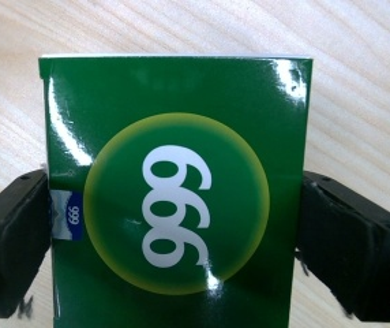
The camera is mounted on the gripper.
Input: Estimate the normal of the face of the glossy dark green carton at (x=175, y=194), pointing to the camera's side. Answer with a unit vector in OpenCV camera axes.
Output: x=0.16, y=0.19, z=-0.97
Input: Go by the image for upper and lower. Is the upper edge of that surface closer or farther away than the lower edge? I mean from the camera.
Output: closer
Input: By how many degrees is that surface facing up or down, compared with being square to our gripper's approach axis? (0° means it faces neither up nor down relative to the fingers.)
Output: 7° up
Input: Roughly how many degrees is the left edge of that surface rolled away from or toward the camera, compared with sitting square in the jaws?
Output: 1° away from the camera
